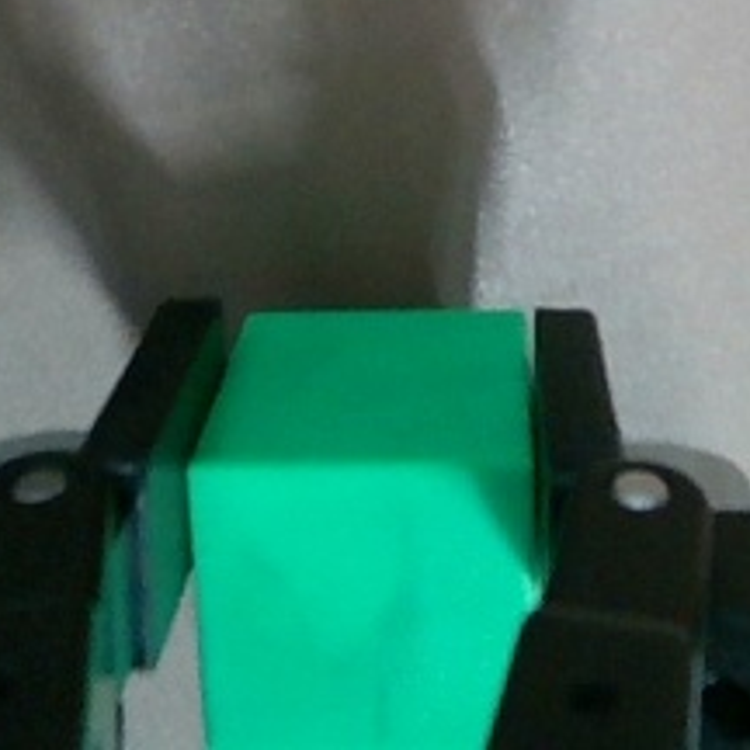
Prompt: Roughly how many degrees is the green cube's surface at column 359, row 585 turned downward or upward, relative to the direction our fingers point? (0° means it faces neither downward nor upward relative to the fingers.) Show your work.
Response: Normal (right, down, forward): [-0.05, 0.47, -0.88]
Fingers: [0.06, -0.39, 0.92]
Result: 5° down.

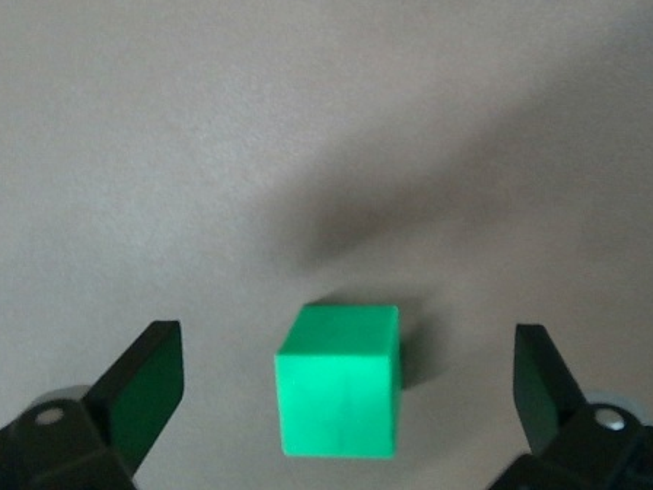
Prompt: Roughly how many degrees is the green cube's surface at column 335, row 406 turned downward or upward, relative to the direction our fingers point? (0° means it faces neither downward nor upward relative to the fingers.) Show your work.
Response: Normal (right, down, forward): [-0.22, 0.28, -0.93]
Fingers: [0.10, -0.26, 0.96]
Result: 2° down.

